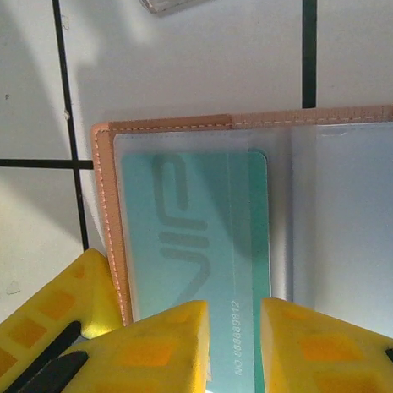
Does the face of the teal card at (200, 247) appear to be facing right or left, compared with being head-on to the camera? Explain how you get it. Normal (right, down, forward): [-0.53, 0.19, -0.83]
Result: left
